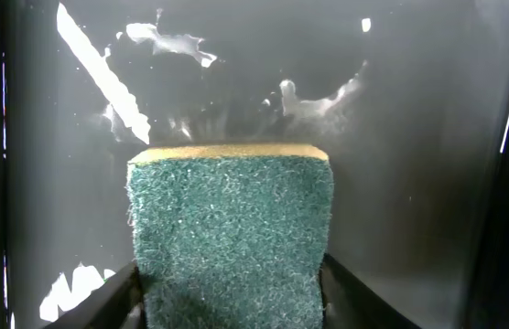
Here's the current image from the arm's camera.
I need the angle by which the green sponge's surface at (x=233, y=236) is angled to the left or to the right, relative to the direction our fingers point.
1° to the left
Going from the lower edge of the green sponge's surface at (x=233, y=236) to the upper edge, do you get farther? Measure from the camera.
nope
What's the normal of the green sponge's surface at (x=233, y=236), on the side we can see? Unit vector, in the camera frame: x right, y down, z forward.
[0.05, 0.17, -0.98]
